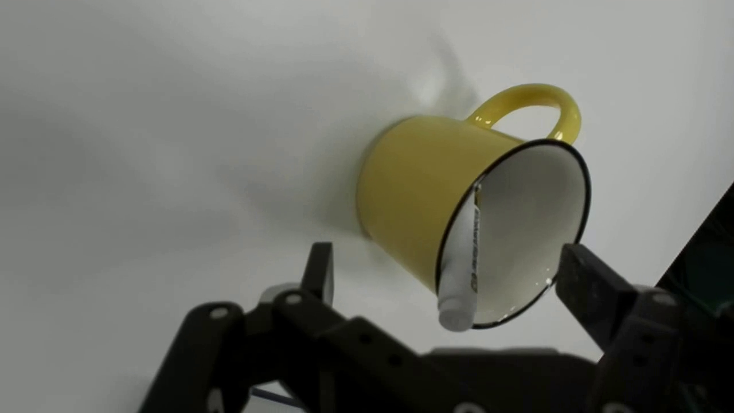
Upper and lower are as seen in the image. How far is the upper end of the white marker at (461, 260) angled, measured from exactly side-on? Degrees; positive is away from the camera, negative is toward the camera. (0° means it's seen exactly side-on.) 47
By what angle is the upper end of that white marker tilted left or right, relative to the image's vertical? right by 7 degrees
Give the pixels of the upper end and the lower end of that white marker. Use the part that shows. (469, 191) and (452, 331)
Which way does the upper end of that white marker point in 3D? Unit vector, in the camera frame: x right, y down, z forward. (0.26, -0.61, 0.75)
